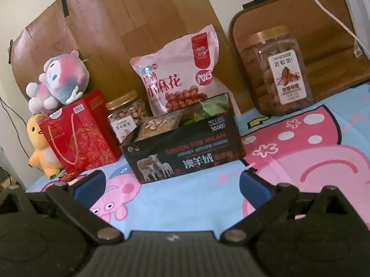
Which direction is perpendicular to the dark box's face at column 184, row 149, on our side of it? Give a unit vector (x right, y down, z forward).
[-0.15, 0.42, -0.90]

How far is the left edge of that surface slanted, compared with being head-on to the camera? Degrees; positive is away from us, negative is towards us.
10

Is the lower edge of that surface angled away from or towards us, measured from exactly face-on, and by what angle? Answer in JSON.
{"direction": "away", "degrees": 28}

